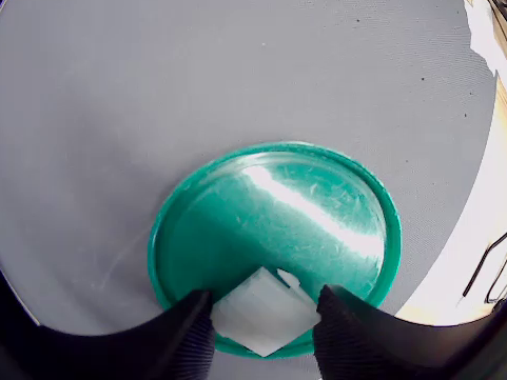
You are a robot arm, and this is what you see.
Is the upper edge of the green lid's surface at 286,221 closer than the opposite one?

yep

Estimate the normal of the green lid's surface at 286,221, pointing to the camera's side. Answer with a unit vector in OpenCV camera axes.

(0.07, 0.11, -0.99)

